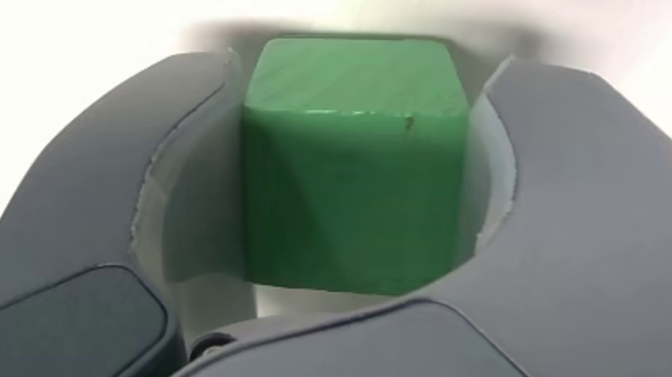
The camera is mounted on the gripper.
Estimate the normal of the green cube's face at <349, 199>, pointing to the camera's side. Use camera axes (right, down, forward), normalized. (-0.02, 0.46, -0.89)
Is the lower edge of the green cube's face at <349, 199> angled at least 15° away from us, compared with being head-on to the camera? yes
